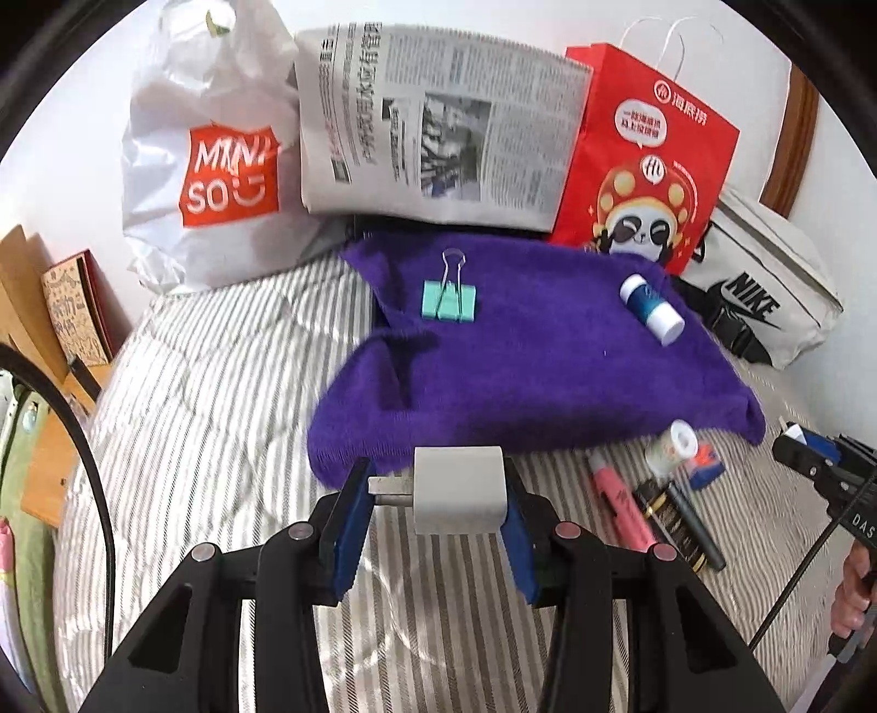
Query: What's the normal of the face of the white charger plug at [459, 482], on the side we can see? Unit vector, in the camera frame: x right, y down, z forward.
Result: x=0.02, y=-0.70, z=-0.71
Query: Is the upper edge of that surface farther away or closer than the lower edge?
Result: farther away
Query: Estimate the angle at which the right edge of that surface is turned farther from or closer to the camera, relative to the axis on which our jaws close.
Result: 0°
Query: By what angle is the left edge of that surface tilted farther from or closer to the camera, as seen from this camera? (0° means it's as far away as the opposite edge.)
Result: closer by 5°
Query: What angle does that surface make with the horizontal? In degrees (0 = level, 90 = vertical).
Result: 5°
